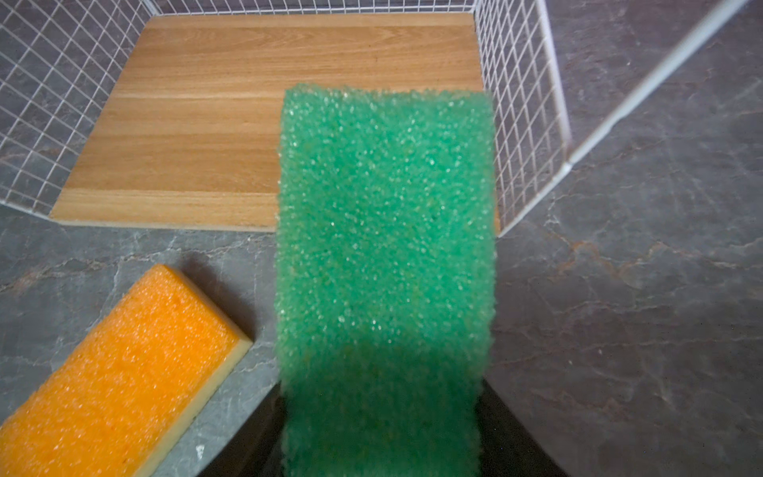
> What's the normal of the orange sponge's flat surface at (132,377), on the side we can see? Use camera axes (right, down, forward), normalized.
[-0.02, -0.32, -0.95]
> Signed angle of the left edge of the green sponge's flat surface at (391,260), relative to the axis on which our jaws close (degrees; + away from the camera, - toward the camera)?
4
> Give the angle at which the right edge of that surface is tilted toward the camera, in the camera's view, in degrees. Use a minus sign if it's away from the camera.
0
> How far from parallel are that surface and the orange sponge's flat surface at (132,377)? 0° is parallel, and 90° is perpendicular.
16°
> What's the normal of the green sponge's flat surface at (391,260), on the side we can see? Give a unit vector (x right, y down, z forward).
[-0.04, -0.05, -1.00]
